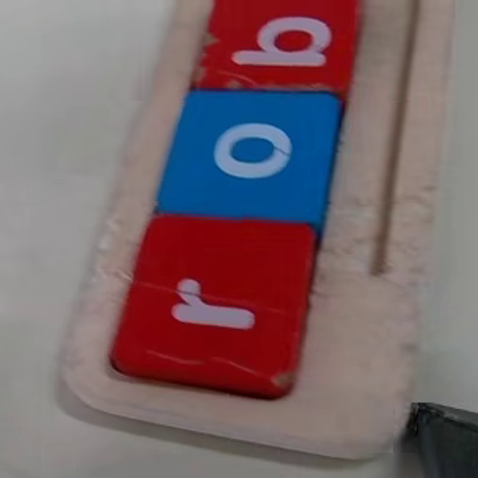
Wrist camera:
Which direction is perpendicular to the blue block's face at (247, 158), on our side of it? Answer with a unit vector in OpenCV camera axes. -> (-0.05, -0.57, -0.82)
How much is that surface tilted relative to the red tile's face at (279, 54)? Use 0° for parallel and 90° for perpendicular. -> 2 deg
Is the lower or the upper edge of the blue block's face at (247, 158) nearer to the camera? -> lower
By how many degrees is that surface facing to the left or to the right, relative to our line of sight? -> left by 4 deg
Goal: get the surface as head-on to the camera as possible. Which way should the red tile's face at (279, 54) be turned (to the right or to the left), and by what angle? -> turn it right by 2 deg
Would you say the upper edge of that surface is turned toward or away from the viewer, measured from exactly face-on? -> away
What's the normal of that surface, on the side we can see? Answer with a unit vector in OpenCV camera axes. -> (-0.06, -0.55, -0.84)
